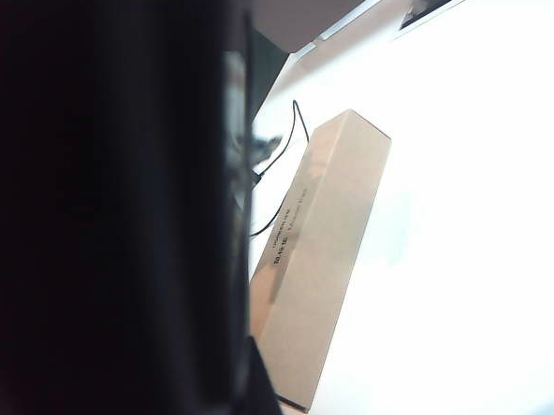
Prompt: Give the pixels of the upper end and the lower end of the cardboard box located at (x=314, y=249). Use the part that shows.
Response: (x=355, y=111) and (x=271, y=399)

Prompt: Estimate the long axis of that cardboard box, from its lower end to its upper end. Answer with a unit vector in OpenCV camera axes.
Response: [0.30, -0.85, 0.42]

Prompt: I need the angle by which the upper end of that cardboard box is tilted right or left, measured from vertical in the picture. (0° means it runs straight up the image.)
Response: 16 degrees right

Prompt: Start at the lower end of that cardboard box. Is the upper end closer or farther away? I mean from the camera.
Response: farther away

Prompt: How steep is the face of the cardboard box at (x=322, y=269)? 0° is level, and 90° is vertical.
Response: 88 degrees

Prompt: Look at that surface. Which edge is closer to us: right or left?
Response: the left edge

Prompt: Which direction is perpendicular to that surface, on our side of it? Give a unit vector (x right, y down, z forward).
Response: [0.48, -0.21, -0.85]

